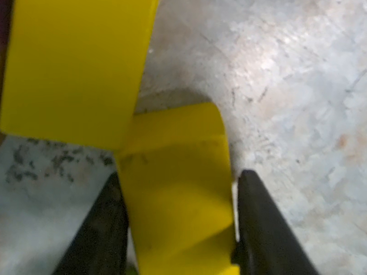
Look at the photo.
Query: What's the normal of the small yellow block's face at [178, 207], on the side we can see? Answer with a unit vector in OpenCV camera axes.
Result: (0.11, 0.49, -0.87)
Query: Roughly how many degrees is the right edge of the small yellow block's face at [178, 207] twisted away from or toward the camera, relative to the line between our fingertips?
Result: 6° away from the camera
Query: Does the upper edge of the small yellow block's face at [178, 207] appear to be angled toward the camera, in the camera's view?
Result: Yes
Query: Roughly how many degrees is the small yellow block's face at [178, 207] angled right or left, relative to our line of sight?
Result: 7° right
